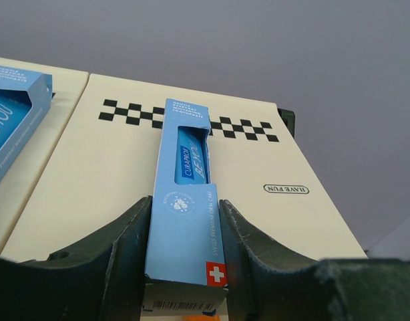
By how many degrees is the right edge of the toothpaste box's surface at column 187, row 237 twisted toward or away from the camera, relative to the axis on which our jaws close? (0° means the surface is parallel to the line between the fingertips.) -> 12° away from the camera.
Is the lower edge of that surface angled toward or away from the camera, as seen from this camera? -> Toward the camera.
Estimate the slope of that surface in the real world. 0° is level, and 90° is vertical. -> 3°.
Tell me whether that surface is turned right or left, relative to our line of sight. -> Right.
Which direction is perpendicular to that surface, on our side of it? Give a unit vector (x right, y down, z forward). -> [0.23, -0.78, -0.59]
